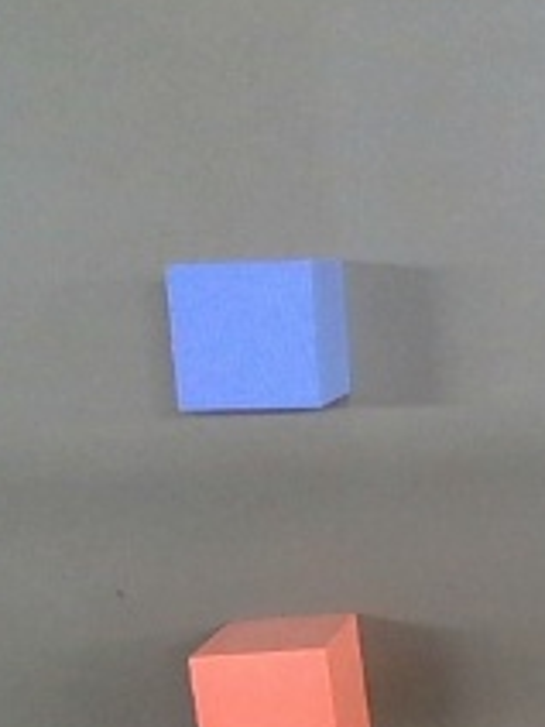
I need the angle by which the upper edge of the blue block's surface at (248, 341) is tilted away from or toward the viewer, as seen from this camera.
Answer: 5 degrees toward
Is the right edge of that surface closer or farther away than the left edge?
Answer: closer
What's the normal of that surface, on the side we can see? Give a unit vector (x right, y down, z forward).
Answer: x=-0.29, y=0.09, z=-0.95
